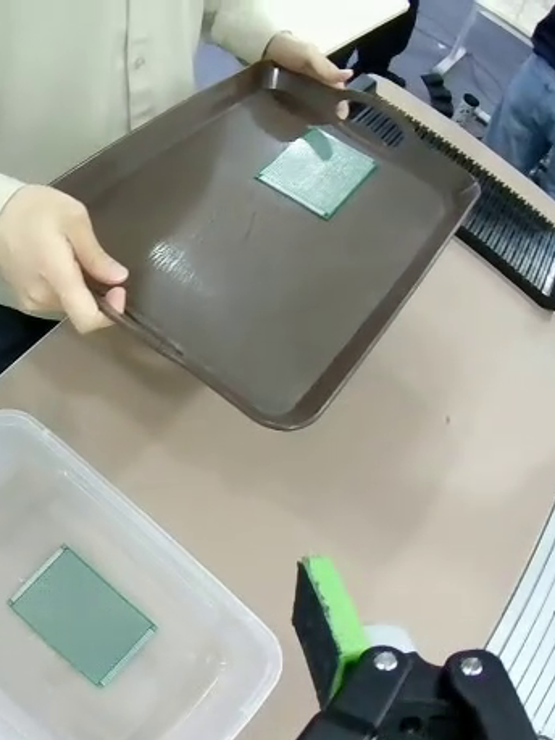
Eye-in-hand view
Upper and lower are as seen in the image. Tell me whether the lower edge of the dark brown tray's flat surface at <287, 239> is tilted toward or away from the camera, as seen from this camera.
toward the camera
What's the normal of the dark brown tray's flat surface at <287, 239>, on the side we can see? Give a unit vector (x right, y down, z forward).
(0.21, -0.47, -0.86)
